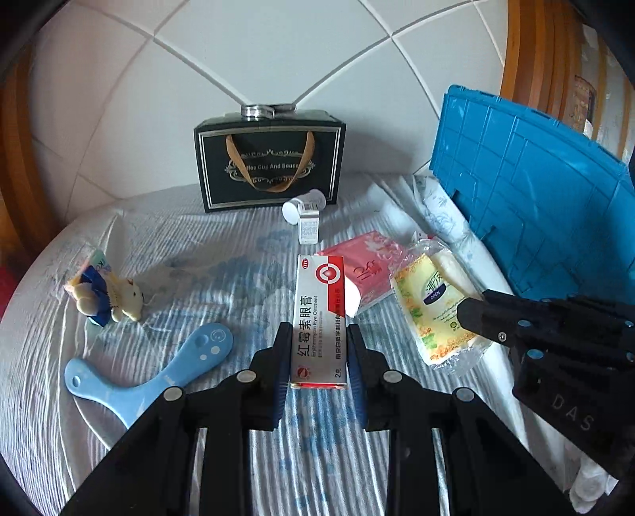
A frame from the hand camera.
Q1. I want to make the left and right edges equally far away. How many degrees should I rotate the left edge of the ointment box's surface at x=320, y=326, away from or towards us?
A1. turn it away from us by 2 degrees

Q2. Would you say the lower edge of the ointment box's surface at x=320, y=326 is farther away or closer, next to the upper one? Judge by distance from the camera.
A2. closer

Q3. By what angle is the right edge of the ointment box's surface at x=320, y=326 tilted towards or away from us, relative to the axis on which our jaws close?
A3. 0 degrees

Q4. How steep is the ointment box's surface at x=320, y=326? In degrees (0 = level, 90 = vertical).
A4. 12 degrees

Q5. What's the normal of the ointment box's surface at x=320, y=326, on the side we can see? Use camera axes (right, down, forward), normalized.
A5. [0.02, -0.59, -0.81]

